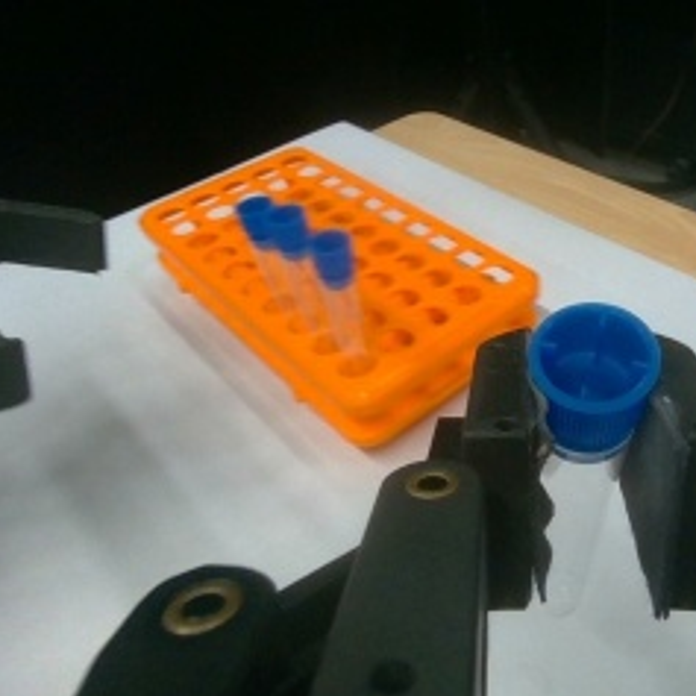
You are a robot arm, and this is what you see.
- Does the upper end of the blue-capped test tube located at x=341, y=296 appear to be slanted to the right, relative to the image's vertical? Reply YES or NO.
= NO
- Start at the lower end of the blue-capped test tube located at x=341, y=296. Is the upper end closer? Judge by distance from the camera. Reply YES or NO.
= YES
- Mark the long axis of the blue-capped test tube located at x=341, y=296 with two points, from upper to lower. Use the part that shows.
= x=327, y=232 and x=354, y=359
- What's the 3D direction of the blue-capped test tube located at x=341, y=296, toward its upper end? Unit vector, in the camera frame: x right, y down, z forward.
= (-0.14, -0.68, -0.72)
